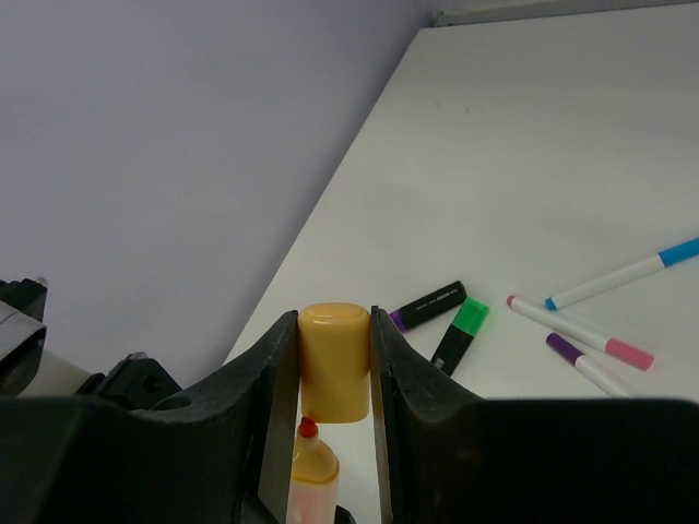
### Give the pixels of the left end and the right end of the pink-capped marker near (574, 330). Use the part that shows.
(507, 300) and (651, 365)

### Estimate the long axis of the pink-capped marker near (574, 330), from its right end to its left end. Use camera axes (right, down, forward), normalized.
x=-0.57, y=-0.31, z=0.76

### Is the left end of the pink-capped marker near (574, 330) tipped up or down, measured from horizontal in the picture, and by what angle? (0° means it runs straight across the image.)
up by 24 deg

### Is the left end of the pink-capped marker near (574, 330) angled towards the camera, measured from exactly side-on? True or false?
false

